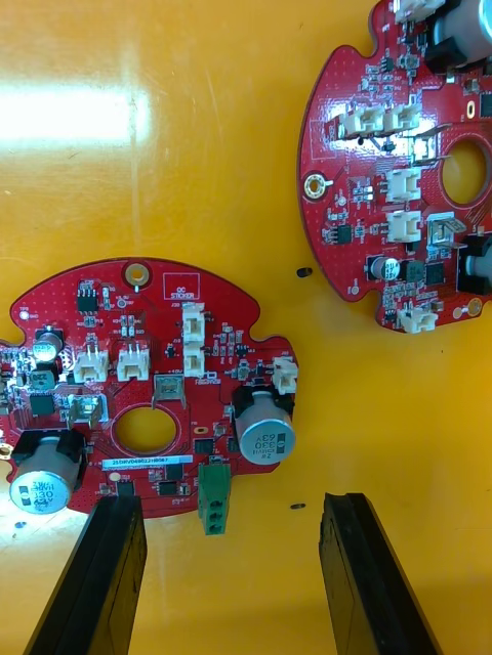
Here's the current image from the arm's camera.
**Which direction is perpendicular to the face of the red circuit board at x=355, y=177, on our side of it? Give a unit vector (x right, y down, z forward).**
[0.31, 0.24, -0.92]

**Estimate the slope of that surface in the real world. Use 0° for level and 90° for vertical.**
9°

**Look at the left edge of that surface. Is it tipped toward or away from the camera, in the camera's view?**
toward

